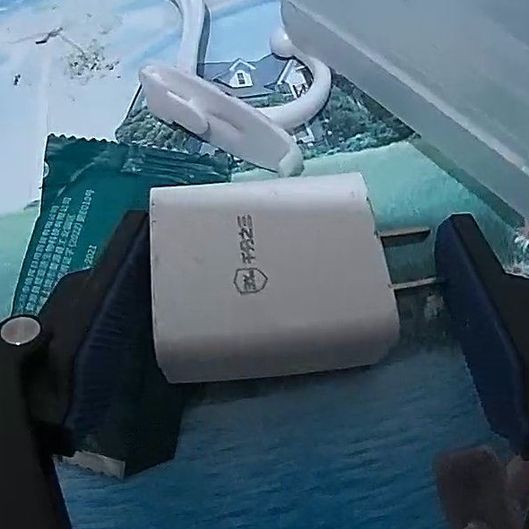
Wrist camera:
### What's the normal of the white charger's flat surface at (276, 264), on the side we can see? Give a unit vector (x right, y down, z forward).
(-0.07, -0.39, -0.92)

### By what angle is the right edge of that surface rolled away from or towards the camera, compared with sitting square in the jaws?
Towards by 2°

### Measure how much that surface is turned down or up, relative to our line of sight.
Up by 23°

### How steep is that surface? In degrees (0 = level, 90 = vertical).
5°

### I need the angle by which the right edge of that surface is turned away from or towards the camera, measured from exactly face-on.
Towards by 3°

